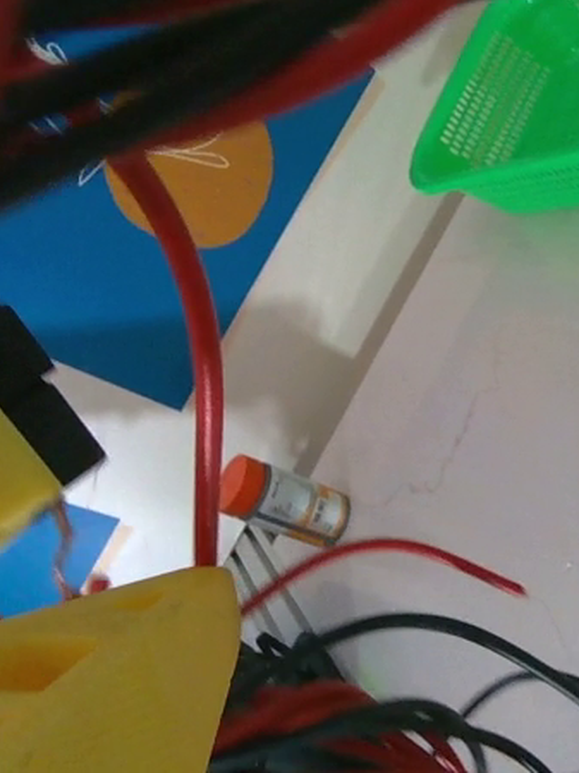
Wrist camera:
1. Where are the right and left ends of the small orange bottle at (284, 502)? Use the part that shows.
(345, 527) and (221, 476)
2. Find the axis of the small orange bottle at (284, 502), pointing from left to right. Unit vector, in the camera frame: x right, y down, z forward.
x=0.82, y=0.45, z=0.36
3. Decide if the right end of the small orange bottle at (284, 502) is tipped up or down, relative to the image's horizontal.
Down.
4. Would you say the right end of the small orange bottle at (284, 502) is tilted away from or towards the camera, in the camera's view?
Away from the camera.
